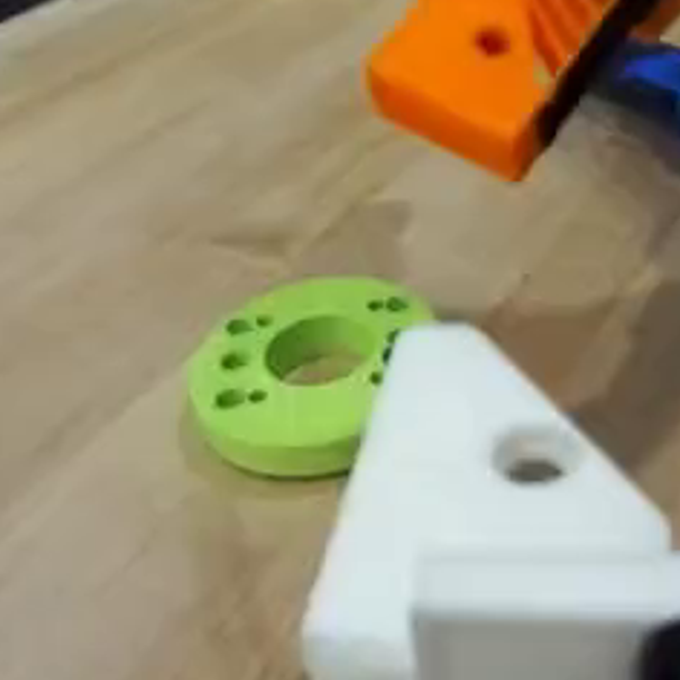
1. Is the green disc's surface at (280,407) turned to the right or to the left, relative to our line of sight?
To the left
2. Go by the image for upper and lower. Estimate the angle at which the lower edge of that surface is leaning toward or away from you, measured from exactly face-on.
46 degrees toward me
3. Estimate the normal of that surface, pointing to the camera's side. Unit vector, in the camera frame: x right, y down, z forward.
(-0.16, -0.75, -0.65)
